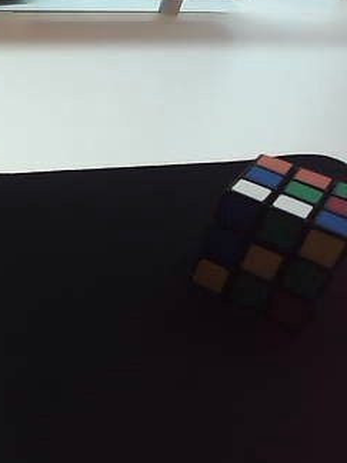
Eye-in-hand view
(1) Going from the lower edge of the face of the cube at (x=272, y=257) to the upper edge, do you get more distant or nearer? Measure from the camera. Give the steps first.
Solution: Normal (right, down, forward): (-0.35, 0.39, -0.85)
Result: nearer
